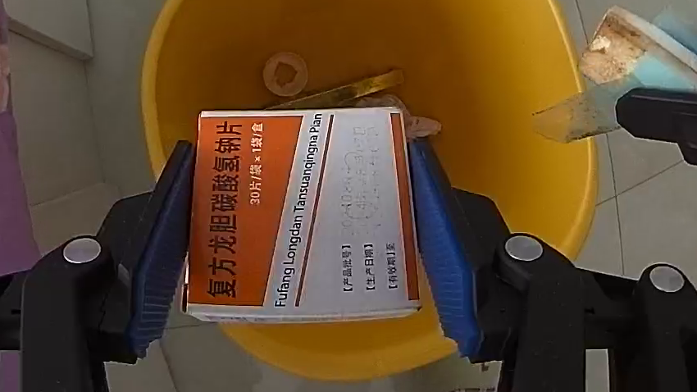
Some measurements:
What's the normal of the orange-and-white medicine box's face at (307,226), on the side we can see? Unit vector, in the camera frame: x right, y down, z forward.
x=0.08, y=-0.31, z=-0.95
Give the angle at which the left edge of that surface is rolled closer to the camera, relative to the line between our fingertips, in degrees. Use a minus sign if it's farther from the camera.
-1
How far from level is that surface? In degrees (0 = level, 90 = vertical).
27°
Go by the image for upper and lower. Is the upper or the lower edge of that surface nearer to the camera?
The lower edge
